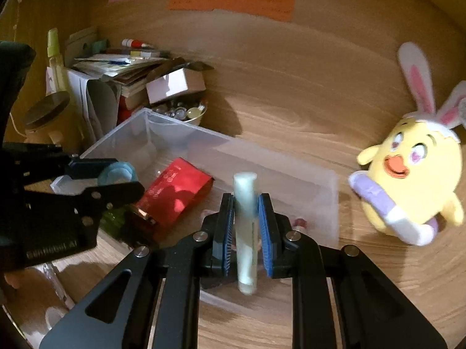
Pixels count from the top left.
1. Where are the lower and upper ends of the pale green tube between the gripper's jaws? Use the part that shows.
(249, 295) and (245, 172)
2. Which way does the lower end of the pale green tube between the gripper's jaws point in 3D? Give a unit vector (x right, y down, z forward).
[0.05, 0.96, 0.26]
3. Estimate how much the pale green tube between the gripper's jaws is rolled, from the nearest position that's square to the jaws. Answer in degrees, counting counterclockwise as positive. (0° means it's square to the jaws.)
2
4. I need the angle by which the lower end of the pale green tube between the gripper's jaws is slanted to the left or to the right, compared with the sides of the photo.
2 degrees to the right
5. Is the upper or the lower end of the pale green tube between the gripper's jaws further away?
The lower end
